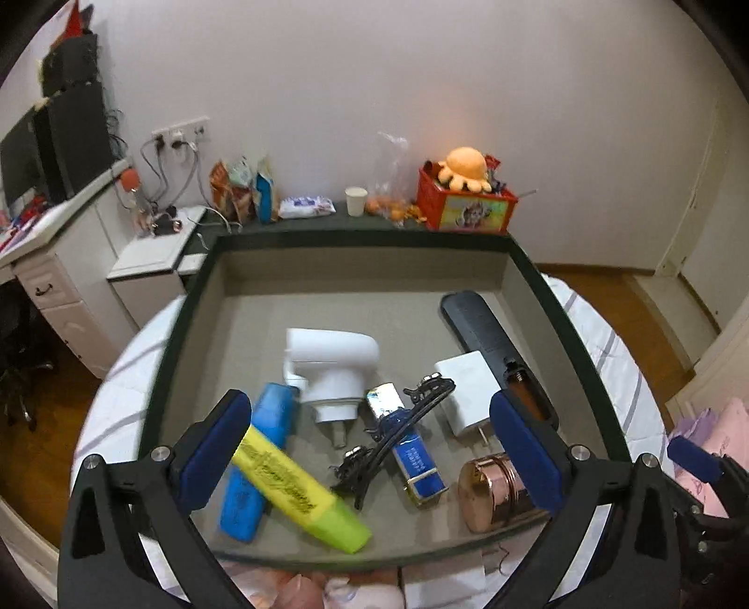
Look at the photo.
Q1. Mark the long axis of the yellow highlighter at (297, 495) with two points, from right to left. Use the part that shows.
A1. (362, 546) and (238, 437)

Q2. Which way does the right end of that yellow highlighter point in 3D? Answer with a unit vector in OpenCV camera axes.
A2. [0.76, 0.60, -0.24]

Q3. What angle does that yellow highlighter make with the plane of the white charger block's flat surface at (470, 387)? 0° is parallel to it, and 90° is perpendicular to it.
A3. 10 deg

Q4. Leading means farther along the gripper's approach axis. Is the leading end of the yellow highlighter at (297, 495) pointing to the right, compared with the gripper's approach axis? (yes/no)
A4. no

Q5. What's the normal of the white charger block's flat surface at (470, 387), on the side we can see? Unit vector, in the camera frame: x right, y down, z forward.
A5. [0.07, -0.68, -0.73]

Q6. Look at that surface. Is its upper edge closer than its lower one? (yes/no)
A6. no

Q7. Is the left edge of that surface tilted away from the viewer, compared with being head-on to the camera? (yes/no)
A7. no

